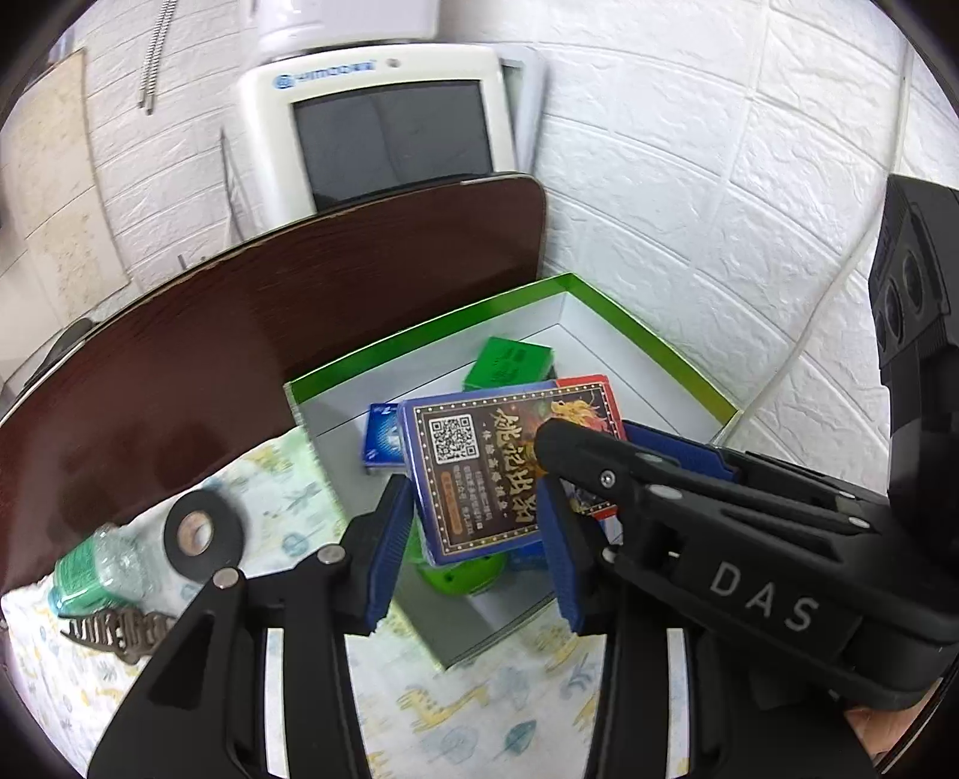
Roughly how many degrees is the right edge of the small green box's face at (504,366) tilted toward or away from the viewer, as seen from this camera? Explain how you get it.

Normal (right, down, forward): x=-0.15, y=-0.62, z=-0.77
Result: toward by 7 deg

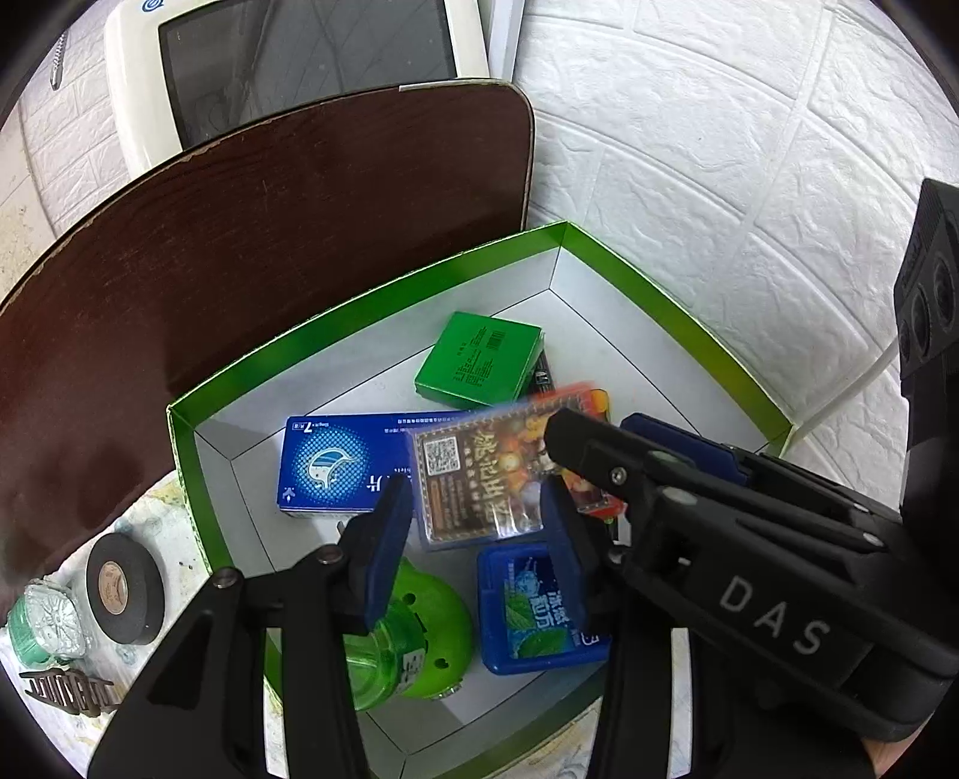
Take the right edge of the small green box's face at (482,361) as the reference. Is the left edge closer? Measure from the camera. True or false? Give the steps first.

Normal (right, down, forward): x=-0.13, y=-0.51, z=-0.85
Result: false

